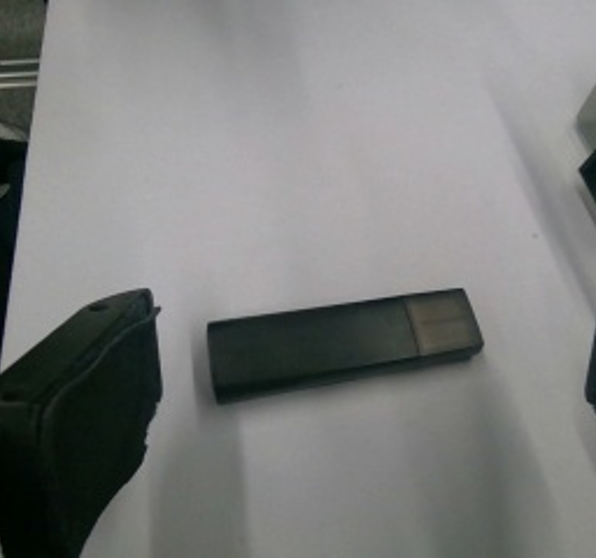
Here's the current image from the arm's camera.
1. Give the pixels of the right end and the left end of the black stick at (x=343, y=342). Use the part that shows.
(x=478, y=319) and (x=208, y=365)
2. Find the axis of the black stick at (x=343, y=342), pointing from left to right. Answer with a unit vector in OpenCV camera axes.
[0.99, -0.15, 0.09]
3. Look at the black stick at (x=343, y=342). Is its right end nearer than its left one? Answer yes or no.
no
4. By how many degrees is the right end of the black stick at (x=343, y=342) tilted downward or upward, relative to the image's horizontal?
upward by 10°
